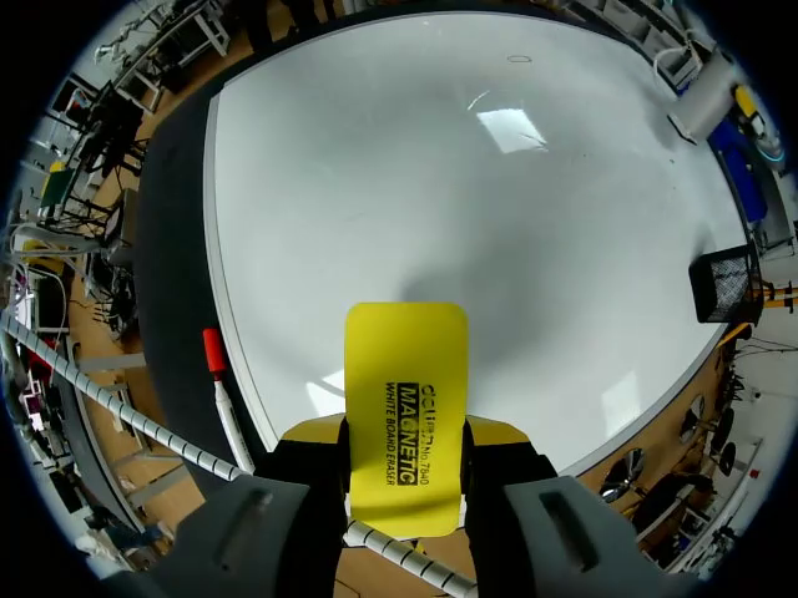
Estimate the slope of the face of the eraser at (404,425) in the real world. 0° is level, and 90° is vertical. 8 deg
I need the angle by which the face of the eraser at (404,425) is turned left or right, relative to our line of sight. 1 deg right
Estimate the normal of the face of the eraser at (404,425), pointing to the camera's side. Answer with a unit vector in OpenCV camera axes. (0.00, -0.19, -0.98)
